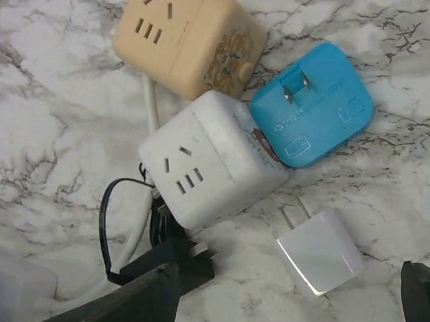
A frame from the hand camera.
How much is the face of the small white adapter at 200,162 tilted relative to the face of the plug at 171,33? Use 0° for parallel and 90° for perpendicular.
1°
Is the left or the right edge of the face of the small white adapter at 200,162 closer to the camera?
Right
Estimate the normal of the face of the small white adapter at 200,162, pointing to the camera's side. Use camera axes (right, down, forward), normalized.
(-0.46, -0.02, -0.89)
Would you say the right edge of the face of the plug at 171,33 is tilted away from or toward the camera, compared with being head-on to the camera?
Toward
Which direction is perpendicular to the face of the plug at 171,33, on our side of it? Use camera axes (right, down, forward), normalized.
(-0.45, -0.03, -0.89)
